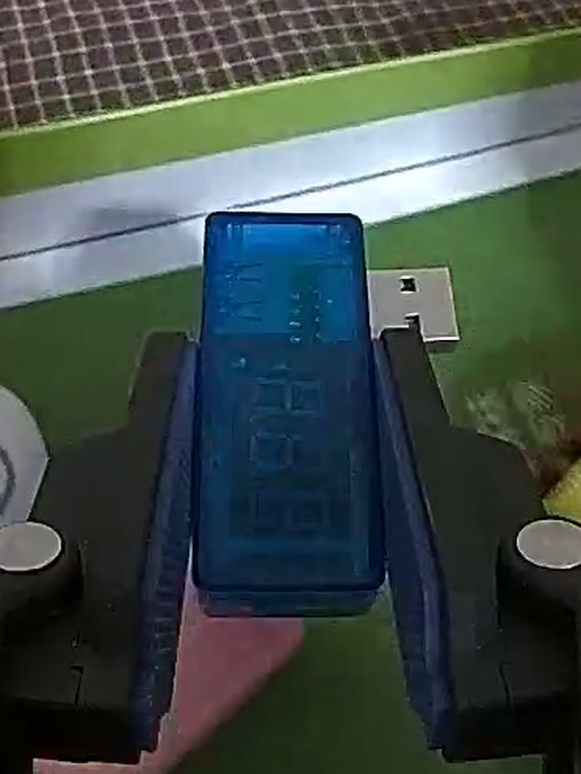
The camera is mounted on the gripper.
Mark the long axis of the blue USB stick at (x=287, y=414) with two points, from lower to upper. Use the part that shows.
(x=287, y=615) and (x=287, y=213)
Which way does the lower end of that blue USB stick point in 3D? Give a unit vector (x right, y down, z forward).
[0.00, 0.94, -0.34]
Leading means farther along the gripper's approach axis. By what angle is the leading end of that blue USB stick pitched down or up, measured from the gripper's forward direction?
up by 39°
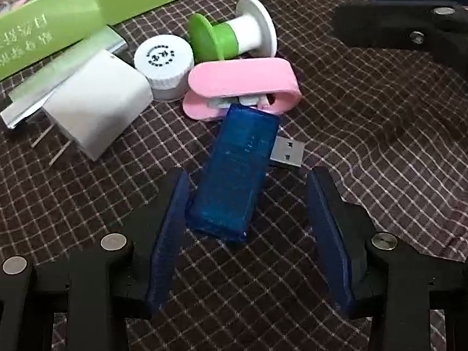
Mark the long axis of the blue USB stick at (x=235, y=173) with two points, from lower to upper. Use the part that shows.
(x=214, y=237) and (x=257, y=109)
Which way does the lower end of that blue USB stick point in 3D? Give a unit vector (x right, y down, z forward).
[-0.30, 0.88, -0.37]
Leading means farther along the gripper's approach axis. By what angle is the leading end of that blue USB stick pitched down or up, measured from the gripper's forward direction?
up by 37°
